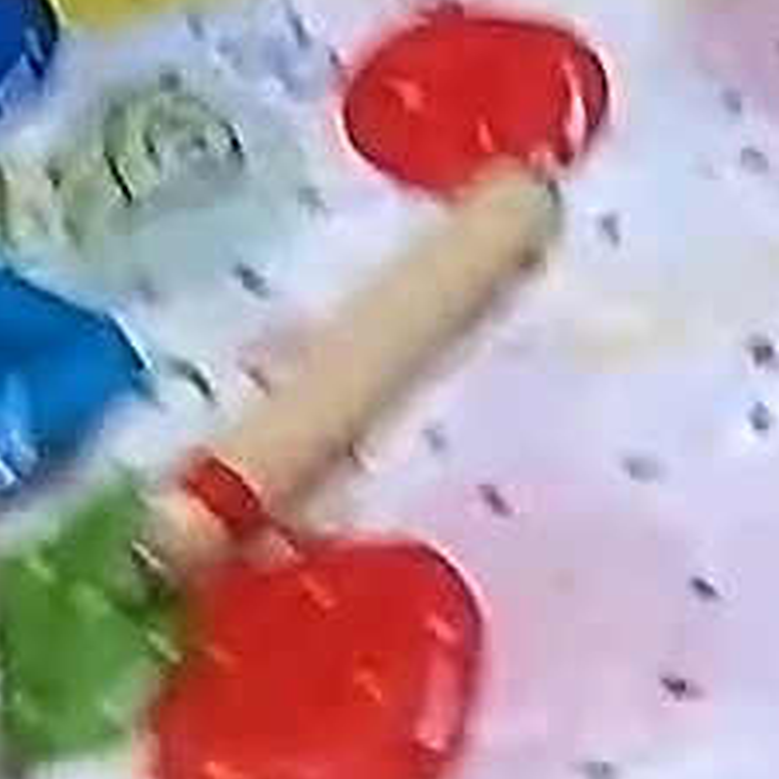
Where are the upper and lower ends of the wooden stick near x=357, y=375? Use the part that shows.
x=555, y=177 and x=162, y=574
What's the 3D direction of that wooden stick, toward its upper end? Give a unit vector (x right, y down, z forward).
[0.56, -0.57, 0.60]
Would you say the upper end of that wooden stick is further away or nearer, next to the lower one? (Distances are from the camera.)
Further away.
